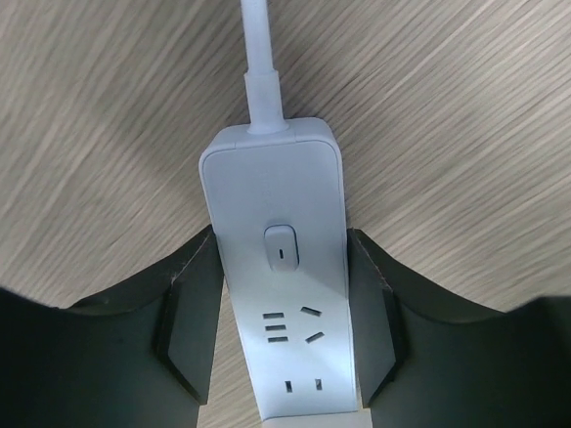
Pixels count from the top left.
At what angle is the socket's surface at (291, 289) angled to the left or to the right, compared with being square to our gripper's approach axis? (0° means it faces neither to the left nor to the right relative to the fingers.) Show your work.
Normal (right, down, forward): [-0.06, 0.51, -0.86]
Fingers: [0.02, -0.80, 0.60]
Result: 3 degrees to the left
